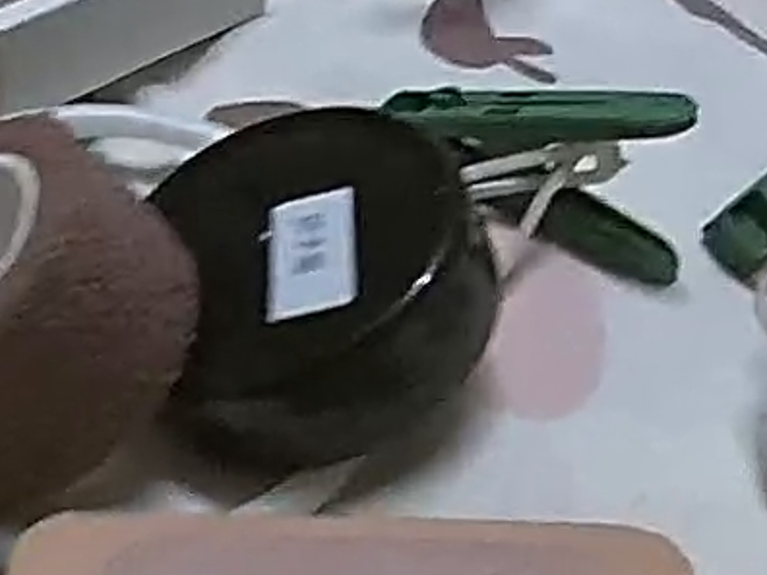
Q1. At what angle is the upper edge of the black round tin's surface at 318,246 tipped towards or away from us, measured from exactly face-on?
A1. away by 43°

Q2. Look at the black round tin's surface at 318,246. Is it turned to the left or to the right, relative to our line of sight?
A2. left

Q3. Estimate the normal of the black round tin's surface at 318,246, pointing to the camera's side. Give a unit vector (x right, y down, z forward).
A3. [-0.23, -0.63, -0.74]

